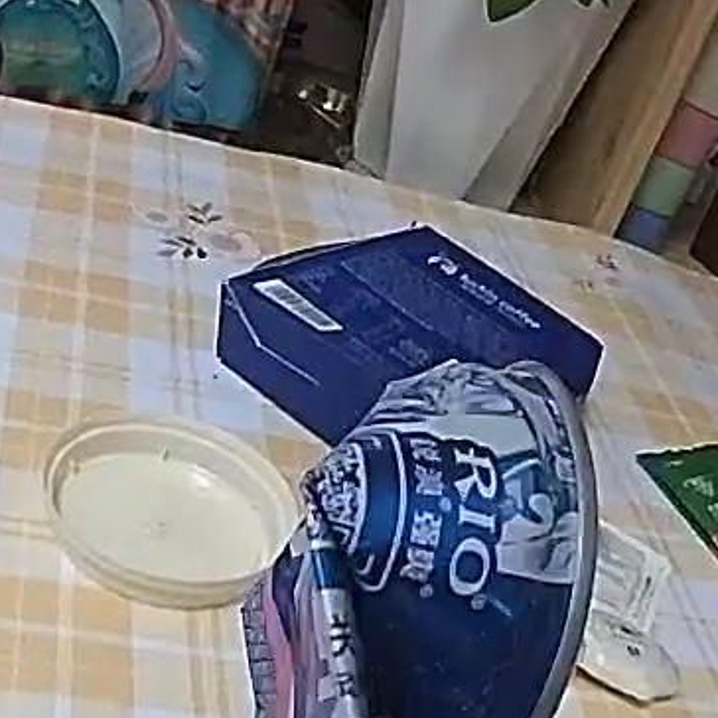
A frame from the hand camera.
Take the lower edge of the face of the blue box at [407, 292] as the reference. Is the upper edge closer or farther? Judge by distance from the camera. Farther.
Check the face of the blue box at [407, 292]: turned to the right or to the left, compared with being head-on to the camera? Right.
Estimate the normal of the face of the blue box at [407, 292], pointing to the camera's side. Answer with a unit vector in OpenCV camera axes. x=0.33, y=-0.79, z=-0.51
